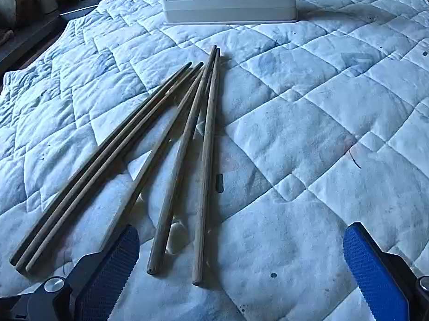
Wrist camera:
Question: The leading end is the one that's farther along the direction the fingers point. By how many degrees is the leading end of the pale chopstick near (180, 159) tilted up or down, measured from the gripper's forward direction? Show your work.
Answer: Ends: upper (215, 46); lower (152, 274)
Axis, lower to upper (right, down, forward): (0.13, -0.76, 0.63)
Fingers: (0.08, -0.29, 0.95)
Result: Up by 33°

